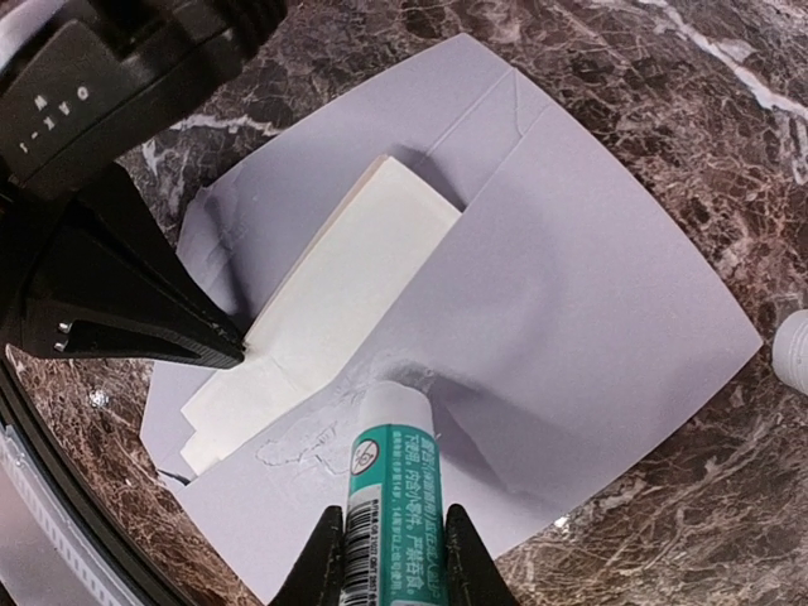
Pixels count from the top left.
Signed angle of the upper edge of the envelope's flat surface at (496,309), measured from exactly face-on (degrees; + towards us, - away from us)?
5
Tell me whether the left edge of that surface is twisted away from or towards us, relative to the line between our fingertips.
away
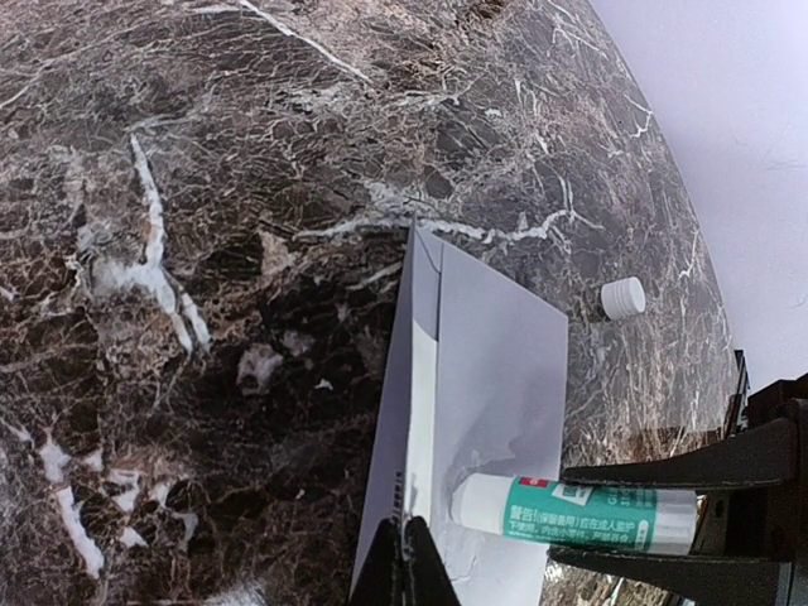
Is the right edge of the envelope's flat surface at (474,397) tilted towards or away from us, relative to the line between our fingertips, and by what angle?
38 deg away
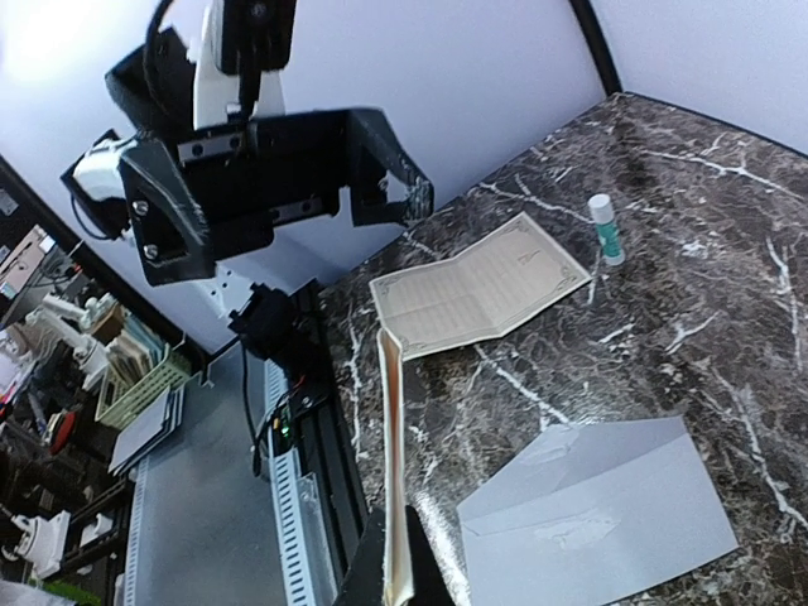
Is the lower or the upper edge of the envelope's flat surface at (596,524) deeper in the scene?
upper
